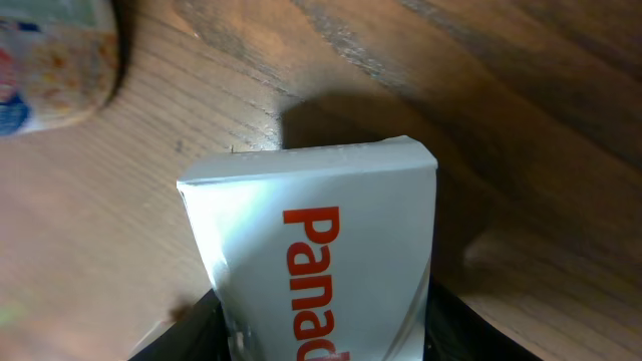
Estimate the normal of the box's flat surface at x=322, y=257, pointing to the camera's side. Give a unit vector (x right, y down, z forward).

[0.06, 0.29, -0.95]

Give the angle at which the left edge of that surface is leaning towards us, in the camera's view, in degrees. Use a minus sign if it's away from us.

4

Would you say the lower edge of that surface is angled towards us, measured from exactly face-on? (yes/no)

No

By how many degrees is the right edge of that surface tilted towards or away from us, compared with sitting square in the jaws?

Away by 3 degrees

